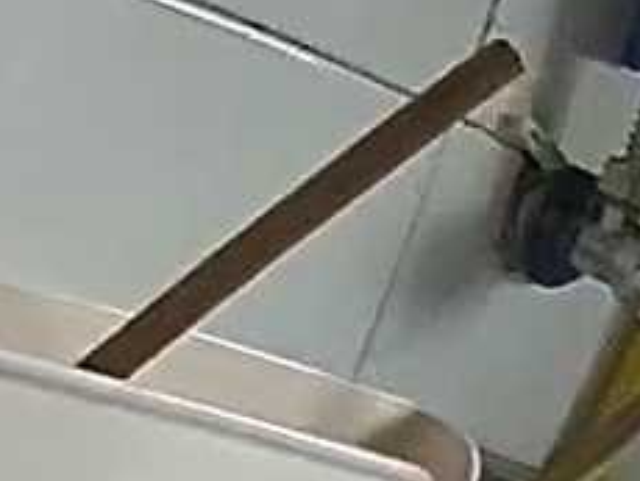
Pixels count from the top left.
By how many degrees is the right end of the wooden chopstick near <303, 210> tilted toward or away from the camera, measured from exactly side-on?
away from the camera by 2 degrees
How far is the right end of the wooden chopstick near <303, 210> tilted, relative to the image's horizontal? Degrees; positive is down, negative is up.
-37
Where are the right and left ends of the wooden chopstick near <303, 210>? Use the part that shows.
<519, 51> and <89, 379>
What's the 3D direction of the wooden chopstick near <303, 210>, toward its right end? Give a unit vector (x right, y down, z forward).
(0.77, -0.63, 0.03)
